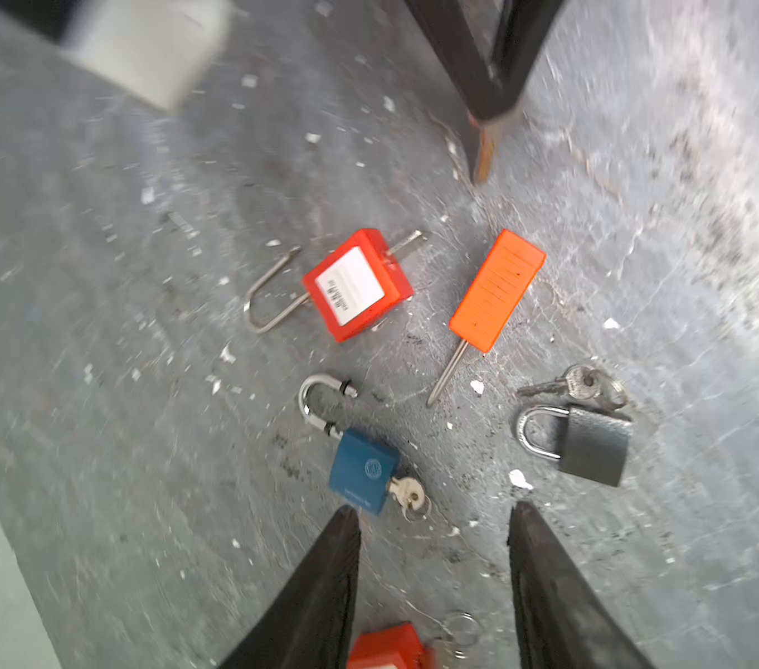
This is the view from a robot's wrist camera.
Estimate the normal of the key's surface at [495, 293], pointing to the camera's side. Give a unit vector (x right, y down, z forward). (-0.43, 0.20, -0.88)
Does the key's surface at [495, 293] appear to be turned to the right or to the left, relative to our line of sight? to the left
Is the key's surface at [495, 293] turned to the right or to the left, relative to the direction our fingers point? to the left
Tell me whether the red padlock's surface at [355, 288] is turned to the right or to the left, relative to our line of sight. to the left
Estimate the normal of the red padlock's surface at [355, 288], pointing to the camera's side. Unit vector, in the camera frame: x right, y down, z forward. (-0.44, 0.22, -0.87)
